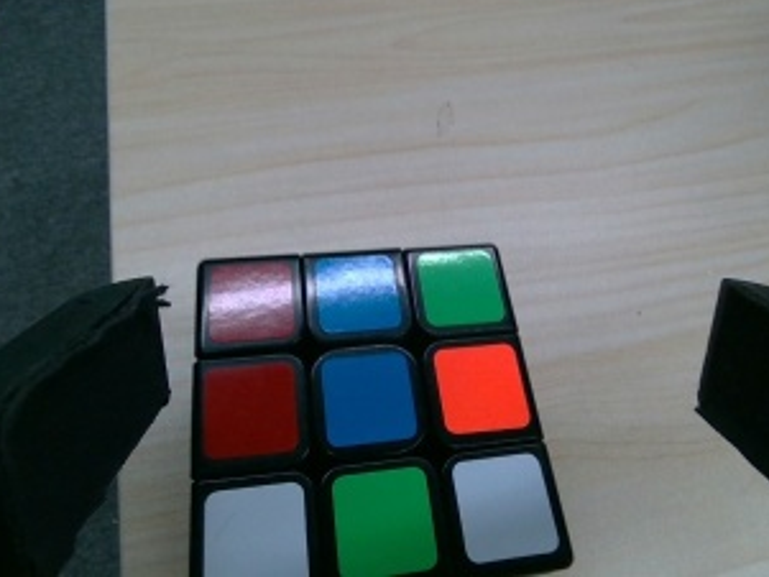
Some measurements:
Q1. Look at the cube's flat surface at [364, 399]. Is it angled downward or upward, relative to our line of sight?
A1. upward

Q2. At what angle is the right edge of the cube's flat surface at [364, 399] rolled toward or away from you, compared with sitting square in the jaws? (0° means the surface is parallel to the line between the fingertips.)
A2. away from me by 5 degrees

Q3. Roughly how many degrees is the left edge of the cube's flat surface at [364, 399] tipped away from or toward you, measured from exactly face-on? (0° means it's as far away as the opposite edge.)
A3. toward me by 3 degrees

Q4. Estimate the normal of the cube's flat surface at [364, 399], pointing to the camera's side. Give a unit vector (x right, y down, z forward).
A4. [0.09, -0.43, -0.90]

